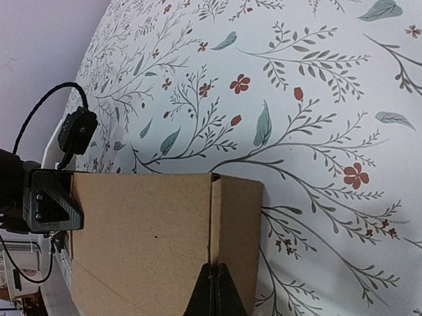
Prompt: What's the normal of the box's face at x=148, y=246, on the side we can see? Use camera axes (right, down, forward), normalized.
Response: x=-0.55, y=-0.16, z=-0.82

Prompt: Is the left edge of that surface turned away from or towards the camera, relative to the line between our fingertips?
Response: Away

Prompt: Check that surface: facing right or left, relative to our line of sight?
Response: Left

